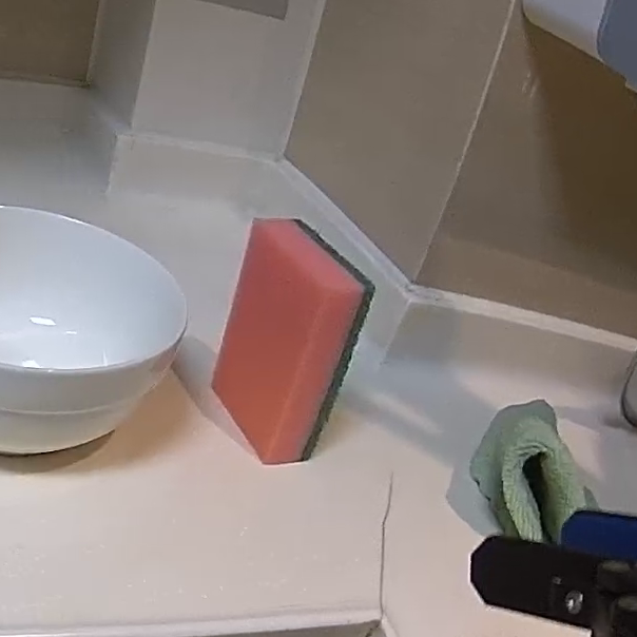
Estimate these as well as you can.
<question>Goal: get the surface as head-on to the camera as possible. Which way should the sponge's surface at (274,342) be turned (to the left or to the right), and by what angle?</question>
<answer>turn it 54° to the right</answer>
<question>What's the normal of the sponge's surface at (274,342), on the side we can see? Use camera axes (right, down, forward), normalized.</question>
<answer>x=-0.77, y=0.04, z=-0.64</answer>
